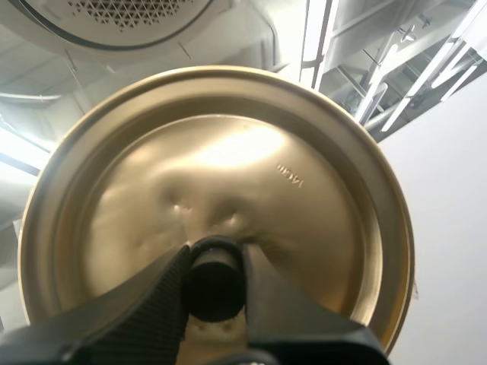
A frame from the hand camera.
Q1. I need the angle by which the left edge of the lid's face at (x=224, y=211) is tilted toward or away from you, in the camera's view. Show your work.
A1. Normal (right, down, forward): x=-0.02, y=0.01, z=-1.00
Result: Away by 5 degrees.

